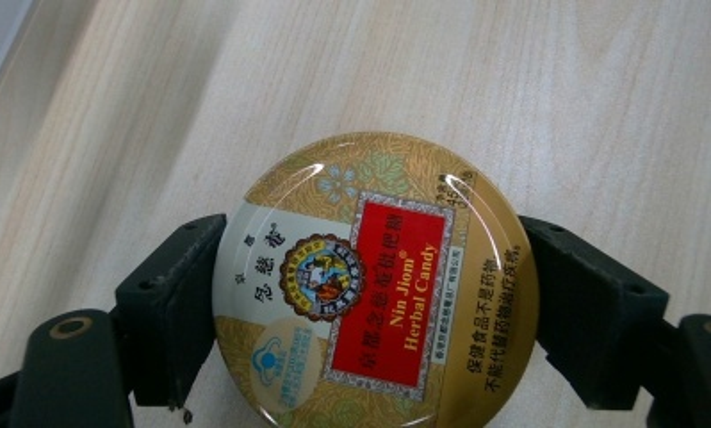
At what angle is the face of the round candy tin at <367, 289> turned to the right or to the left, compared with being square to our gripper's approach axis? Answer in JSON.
{"direction": "none", "degrees": 0}
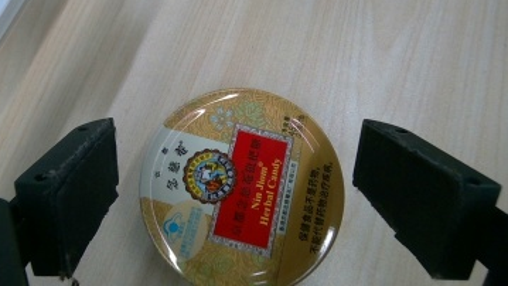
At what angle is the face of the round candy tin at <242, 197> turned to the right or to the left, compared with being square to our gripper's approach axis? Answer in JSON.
{"direction": "right", "degrees": 2}
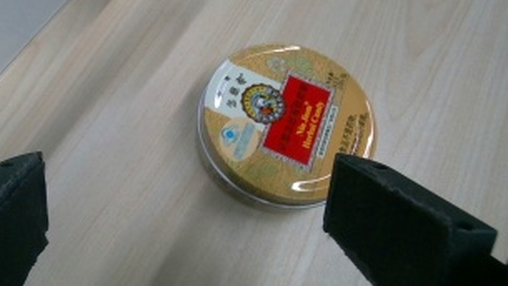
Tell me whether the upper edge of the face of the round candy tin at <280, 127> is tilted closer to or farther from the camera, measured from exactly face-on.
Farther.
